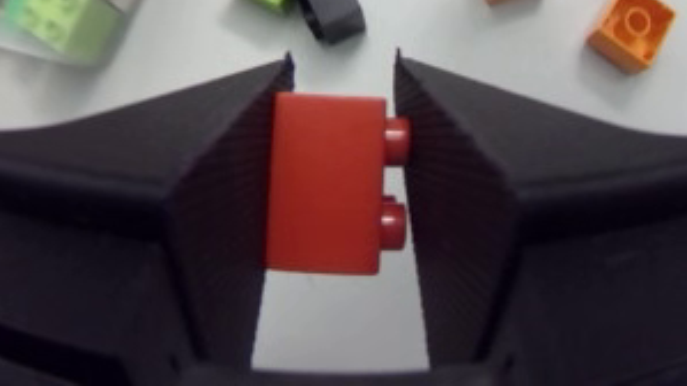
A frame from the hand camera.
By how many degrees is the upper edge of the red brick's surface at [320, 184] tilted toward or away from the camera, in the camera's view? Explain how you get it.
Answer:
Normal (right, down, forward): [-0.05, 0.08, -1.00]
Result: 4 deg toward the camera
